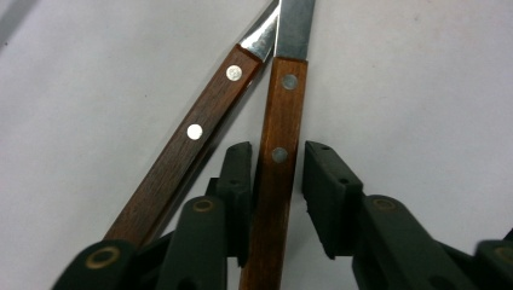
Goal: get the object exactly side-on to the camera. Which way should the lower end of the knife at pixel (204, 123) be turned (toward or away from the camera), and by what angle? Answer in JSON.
{"turn": "toward", "degrees": 4}
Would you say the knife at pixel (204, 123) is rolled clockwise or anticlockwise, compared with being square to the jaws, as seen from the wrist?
Clockwise
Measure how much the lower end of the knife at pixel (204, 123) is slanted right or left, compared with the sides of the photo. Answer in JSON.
{"direction": "left", "degrees": 33}
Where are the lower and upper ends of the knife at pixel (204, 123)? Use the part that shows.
(123, 248) and (282, 4)
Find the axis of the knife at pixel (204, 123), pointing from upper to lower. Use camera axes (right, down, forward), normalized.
[-0.55, 0.84, 0.01]
